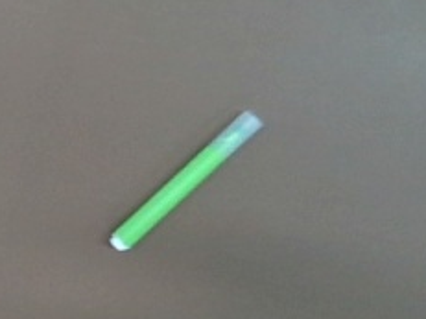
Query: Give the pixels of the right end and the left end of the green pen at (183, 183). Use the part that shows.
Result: (255, 115) and (115, 248)
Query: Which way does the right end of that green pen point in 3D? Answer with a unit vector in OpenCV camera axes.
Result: x=0.71, y=-0.70, z=0.04
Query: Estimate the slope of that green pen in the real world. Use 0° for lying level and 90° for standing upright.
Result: 1 degree
